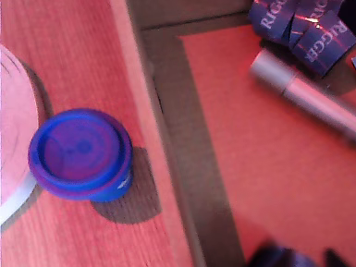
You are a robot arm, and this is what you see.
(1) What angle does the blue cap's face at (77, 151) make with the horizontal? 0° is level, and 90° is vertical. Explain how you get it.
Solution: Normal (right, down, forward): (-0.07, -0.32, -0.95)
Up: (-0.09, -0.35, -0.93)
Result: 2°
